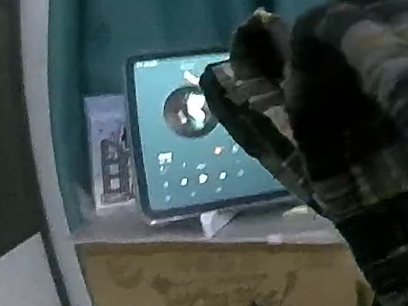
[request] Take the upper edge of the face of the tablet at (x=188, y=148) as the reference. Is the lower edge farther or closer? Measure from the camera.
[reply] Closer
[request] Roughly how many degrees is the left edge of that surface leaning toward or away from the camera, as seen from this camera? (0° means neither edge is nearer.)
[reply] 2 degrees toward the camera
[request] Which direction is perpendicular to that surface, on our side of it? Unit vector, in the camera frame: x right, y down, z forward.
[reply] [0.06, -0.38, -0.92]
